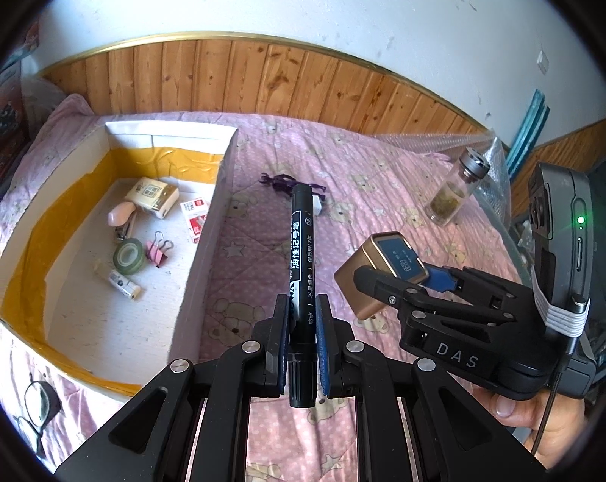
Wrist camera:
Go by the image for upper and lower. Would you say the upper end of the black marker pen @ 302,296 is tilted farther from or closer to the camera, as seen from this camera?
Farther

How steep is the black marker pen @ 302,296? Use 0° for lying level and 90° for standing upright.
9 degrees

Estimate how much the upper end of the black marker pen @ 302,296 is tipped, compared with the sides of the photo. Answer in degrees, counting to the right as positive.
0

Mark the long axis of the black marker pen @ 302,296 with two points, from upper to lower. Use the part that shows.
303,183 and 301,407

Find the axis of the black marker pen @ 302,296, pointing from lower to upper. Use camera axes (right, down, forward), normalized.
x=0.00, y=-0.88, z=0.48

